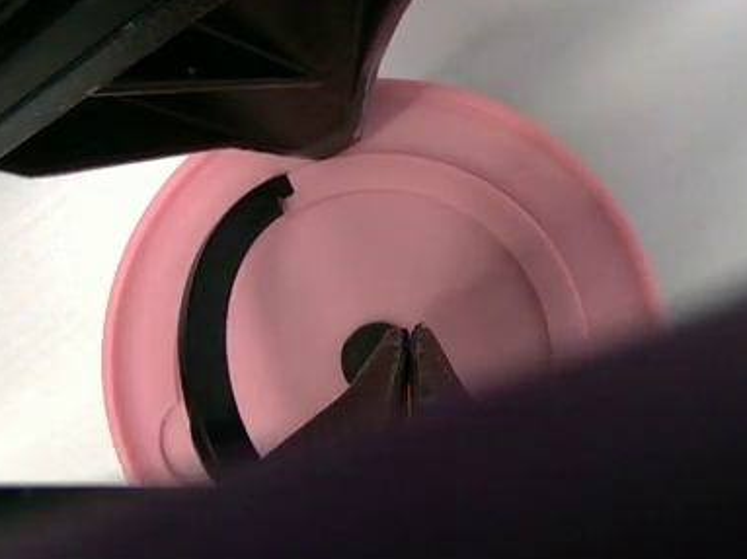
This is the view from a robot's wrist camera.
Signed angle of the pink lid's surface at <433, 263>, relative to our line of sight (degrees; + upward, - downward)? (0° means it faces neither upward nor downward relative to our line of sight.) -1
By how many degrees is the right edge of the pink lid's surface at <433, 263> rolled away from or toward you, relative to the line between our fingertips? Toward by 6 deg
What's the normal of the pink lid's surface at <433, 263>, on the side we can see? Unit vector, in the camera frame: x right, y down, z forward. (-0.15, 0.04, -0.99)
